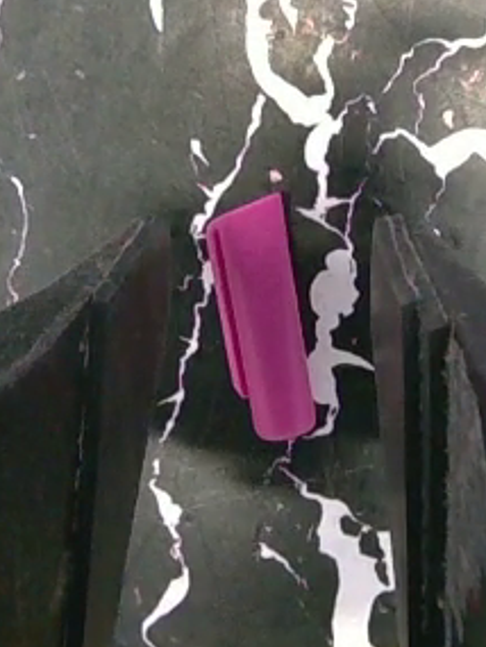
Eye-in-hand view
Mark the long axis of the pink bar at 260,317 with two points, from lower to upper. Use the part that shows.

281,441 and 241,199

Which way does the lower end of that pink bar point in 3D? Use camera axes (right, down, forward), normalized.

[0.17, 0.96, 0.20]

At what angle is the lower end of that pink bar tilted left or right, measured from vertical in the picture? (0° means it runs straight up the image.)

9 deg right

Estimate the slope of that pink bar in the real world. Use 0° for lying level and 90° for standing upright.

1 deg

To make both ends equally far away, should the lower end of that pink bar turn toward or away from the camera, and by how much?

turn it 12 deg toward the camera

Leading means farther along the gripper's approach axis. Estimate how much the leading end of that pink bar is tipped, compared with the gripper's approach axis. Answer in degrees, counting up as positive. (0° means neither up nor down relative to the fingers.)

40

